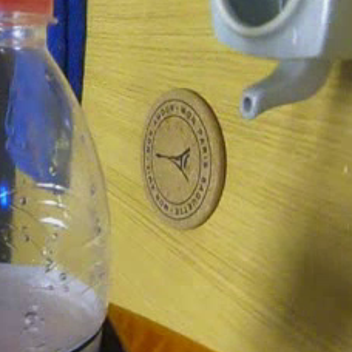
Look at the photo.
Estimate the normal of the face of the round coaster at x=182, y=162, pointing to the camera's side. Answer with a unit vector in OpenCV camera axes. x=-0.86, y=0.08, z=-0.51
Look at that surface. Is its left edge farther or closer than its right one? Farther.
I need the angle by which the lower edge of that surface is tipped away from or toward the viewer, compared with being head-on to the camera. Away from the viewer by 8 degrees.
